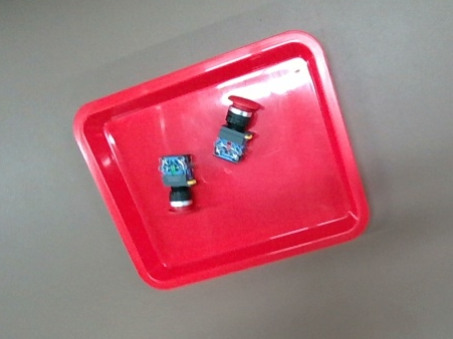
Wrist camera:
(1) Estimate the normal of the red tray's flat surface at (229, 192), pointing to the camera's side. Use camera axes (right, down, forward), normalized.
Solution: (-0.26, 0.14, -0.96)
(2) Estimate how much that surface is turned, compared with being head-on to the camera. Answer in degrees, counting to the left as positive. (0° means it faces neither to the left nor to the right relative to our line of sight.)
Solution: 15
